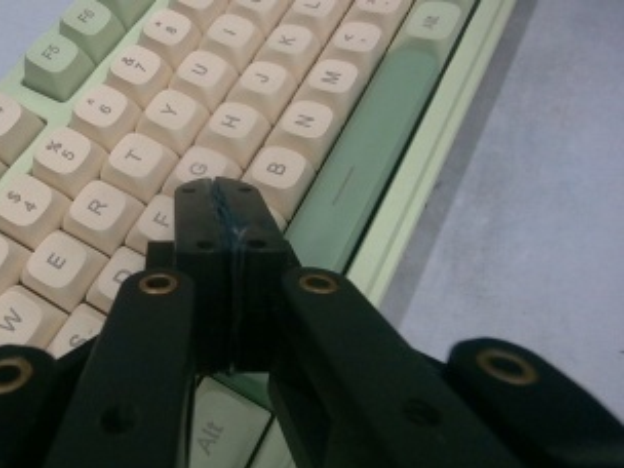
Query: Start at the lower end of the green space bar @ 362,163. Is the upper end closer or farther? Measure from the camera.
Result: Farther
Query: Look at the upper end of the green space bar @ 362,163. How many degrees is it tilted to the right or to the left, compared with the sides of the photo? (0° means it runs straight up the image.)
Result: 28 degrees right
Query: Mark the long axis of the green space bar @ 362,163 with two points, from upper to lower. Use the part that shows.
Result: 426,42 and 308,266
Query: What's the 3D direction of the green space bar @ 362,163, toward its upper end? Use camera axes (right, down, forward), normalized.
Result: (0.41, -0.78, 0.47)
